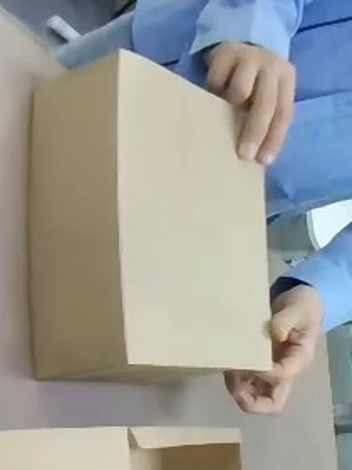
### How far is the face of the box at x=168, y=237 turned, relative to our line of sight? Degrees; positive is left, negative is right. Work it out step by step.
Normal (right, down, forward): x=0.86, y=-0.22, z=-0.46
Result: -61

